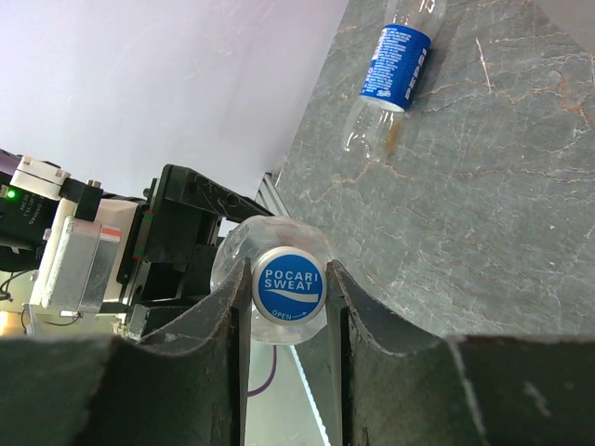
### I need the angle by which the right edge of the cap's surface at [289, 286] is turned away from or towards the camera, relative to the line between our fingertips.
7 degrees away from the camera

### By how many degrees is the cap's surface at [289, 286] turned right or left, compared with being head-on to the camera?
7 degrees right

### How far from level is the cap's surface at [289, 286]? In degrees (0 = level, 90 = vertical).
71 degrees

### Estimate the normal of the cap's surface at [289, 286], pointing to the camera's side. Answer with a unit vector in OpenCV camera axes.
x=0.14, y=-0.12, z=-0.98

